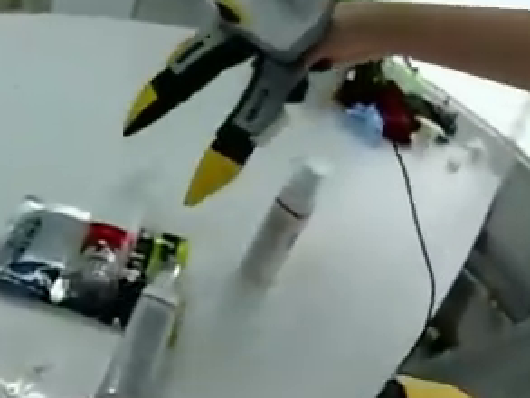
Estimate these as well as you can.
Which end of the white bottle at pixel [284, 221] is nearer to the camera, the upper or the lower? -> The upper end
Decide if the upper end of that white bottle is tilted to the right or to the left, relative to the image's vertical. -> Right
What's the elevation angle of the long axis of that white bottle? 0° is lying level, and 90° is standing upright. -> 89°
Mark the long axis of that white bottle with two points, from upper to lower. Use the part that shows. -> [315, 162] and [250, 279]
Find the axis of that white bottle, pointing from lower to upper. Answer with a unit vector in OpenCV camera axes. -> [0.40, -0.79, -0.47]
